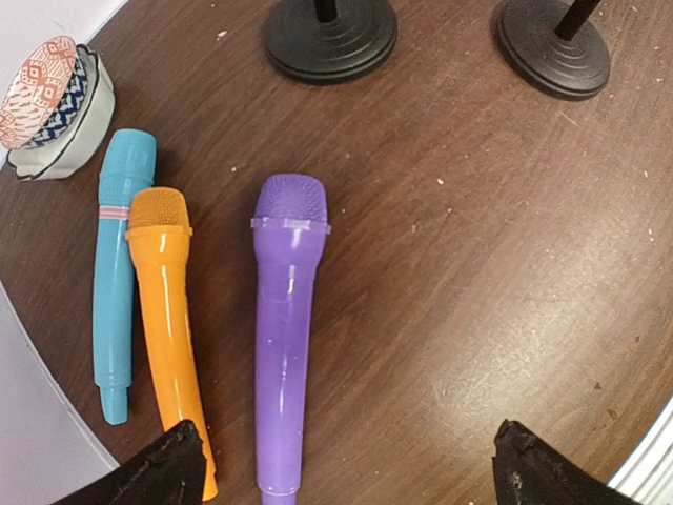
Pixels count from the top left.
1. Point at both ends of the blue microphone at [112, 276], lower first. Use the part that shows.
[117, 424] and [132, 129]
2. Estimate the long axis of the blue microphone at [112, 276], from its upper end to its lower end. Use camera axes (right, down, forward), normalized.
[-0.11, 0.99, 0.00]
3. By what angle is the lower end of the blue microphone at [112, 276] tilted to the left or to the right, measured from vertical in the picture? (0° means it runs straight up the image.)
to the left by 3 degrees
